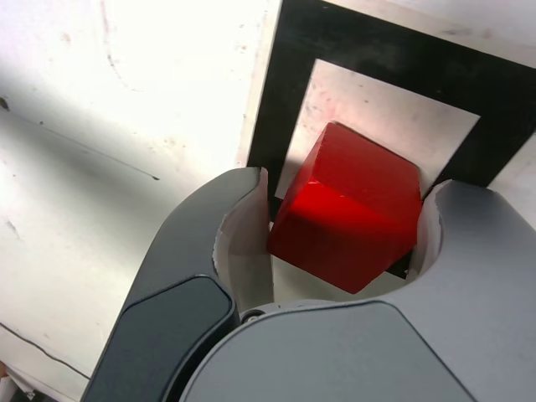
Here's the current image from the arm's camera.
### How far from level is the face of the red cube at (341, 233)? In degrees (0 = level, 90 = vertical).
3°.

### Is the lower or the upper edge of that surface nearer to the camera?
Upper.

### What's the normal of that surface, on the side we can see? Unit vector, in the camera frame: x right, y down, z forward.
x=-0.30, y=0.57, z=-0.76

